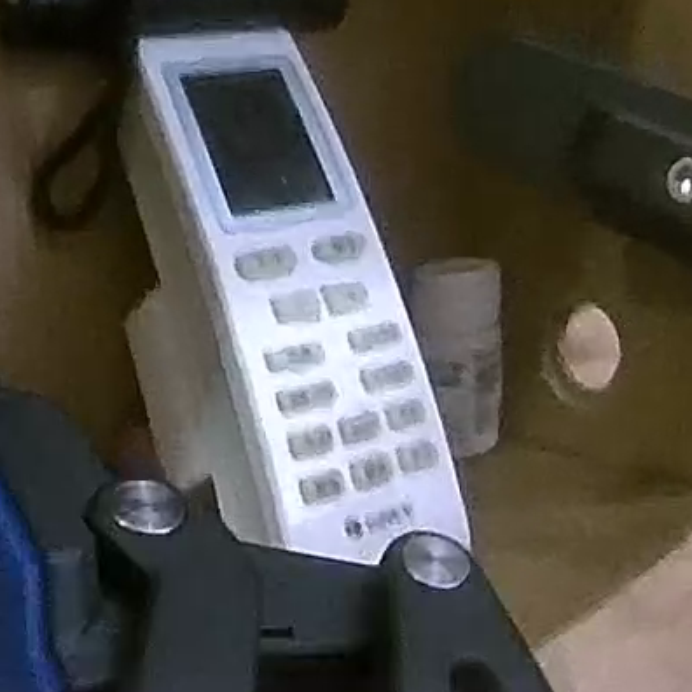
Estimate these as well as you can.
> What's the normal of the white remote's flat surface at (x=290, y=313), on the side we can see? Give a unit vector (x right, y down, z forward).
(0.53, -0.40, -0.75)
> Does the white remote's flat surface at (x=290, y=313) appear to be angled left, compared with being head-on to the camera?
no
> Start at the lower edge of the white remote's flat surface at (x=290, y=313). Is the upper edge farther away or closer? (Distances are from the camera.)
farther away
